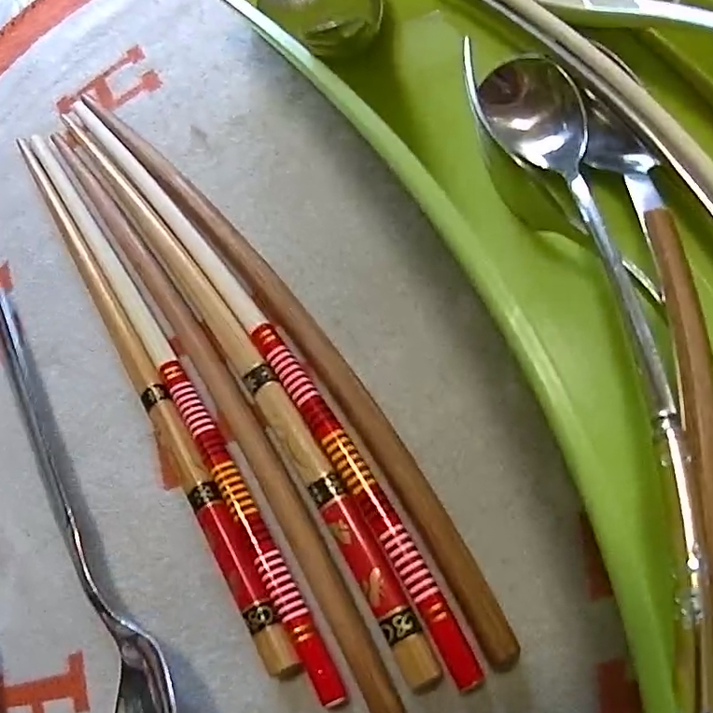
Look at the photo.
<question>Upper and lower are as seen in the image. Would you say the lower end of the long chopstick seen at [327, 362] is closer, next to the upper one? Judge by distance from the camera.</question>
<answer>Yes.</answer>
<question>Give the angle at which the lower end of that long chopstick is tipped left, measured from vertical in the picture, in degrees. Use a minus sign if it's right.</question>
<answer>-37</answer>
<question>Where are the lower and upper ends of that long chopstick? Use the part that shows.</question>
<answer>[510, 666] and [90, 100]</answer>
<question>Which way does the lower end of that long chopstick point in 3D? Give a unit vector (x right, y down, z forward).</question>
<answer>[0.52, 0.71, -0.47]</answer>
